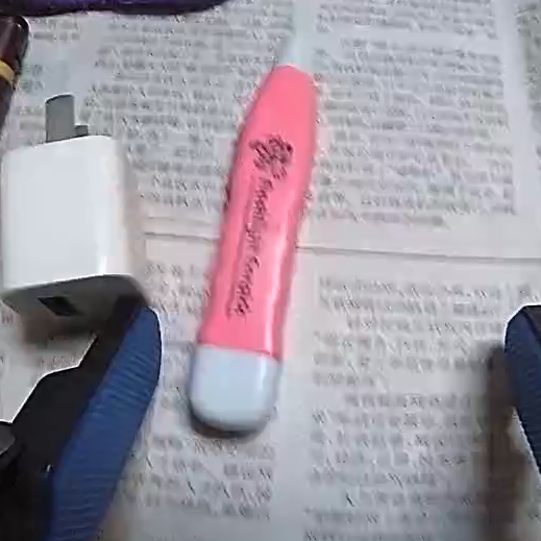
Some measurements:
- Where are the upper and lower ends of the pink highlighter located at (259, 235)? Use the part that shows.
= (294, 38) and (228, 432)
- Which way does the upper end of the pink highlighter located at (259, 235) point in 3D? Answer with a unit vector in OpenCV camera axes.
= (0.15, -0.94, 0.31)
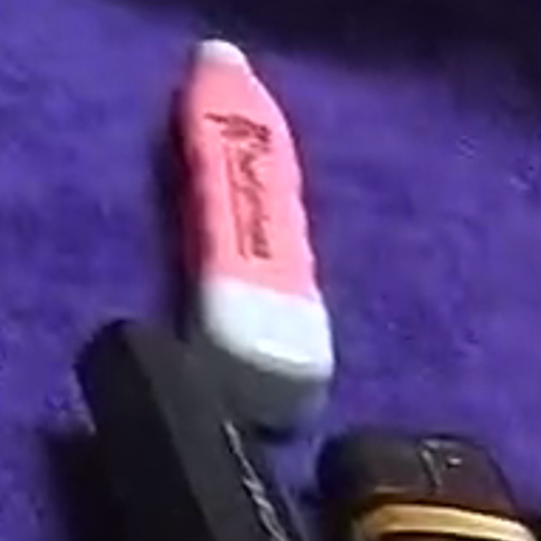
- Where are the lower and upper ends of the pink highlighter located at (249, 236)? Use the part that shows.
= (283, 434) and (208, 40)
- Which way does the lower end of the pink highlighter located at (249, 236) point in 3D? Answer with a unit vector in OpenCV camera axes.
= (0.09, 0.55, -0.83)
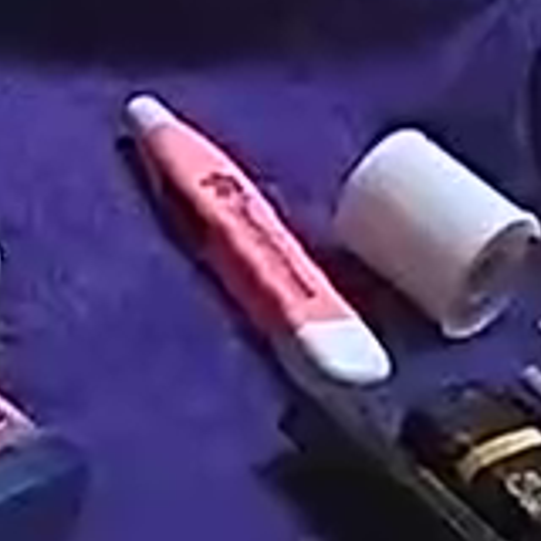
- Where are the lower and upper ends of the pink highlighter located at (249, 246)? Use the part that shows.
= (365, 399) and (128, 98)
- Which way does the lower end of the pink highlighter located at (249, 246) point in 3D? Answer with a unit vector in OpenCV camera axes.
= (0.48, 0.61, -0.63)
